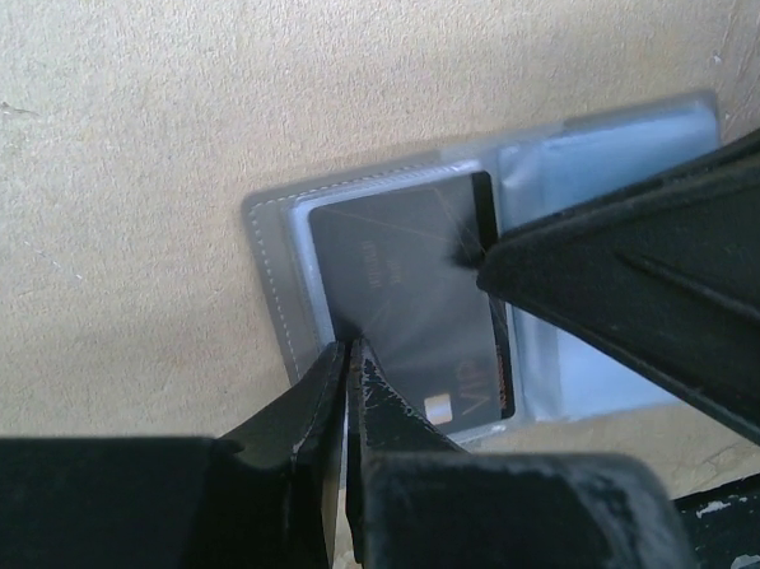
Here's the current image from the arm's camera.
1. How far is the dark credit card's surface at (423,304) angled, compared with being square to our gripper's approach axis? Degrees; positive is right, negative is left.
13
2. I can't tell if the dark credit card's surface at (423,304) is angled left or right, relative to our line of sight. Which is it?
Right
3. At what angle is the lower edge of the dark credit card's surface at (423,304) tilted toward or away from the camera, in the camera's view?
19 degrees away
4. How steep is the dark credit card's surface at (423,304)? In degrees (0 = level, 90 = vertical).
1 degree
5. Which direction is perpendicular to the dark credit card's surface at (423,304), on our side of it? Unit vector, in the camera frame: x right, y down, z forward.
x=0.22, y=0.28, z=-0.94
